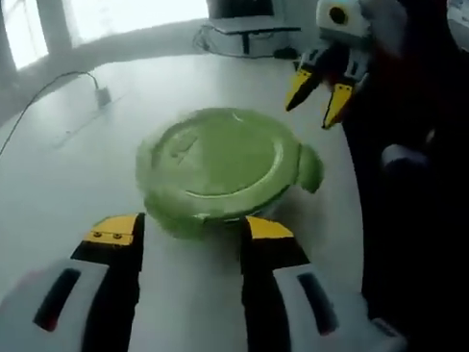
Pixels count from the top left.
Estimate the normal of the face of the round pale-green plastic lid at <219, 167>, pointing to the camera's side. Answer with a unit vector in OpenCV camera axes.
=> (-0.04, -0.65, -0.76)
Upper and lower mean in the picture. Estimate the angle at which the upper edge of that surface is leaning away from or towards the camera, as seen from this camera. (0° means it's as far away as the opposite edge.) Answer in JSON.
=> {"direction": "away", "degrees": 43}
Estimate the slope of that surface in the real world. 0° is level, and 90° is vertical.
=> 4°
